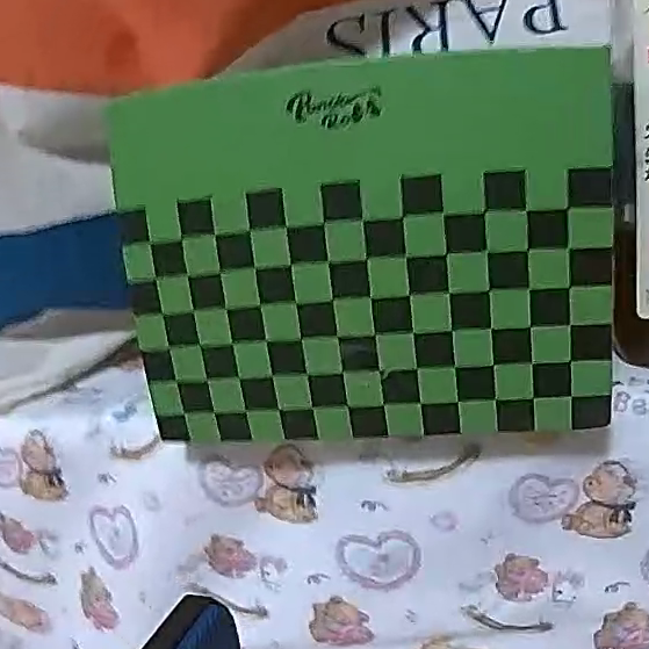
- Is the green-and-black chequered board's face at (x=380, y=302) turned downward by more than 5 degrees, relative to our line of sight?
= Yes
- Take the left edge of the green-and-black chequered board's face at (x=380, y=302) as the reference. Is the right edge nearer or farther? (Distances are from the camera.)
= Nearer
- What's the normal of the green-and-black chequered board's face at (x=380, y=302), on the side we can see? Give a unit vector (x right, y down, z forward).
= [-0.23, 0.32, -0.92]
